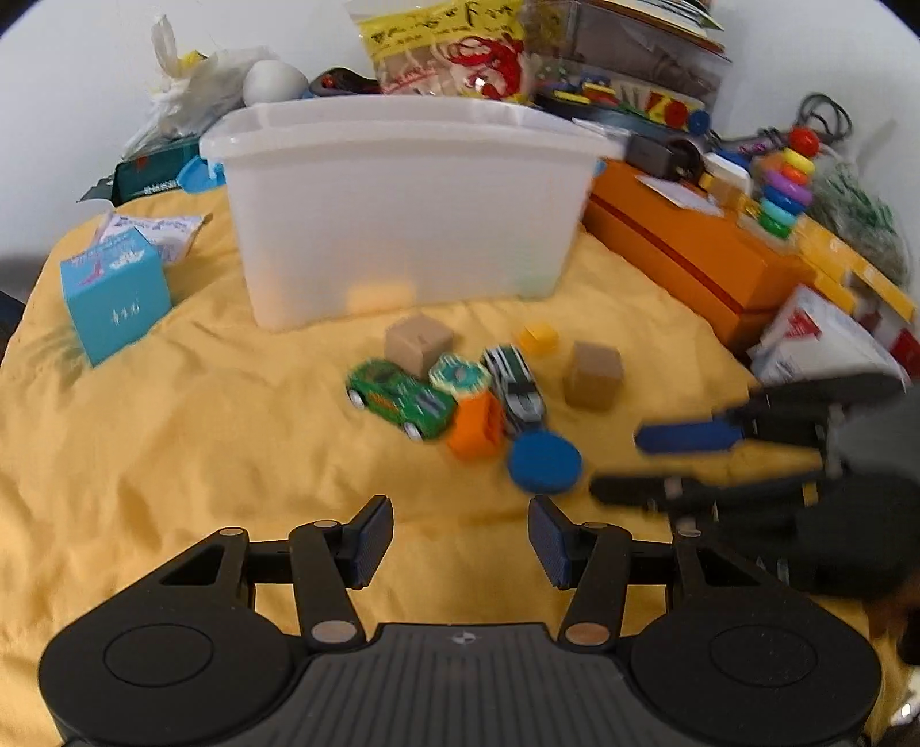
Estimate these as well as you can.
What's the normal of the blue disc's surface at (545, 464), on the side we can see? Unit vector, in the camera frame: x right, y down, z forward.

[0.09, -0.73, -0.67]

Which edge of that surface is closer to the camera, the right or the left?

Left

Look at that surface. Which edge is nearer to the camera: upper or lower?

Lower

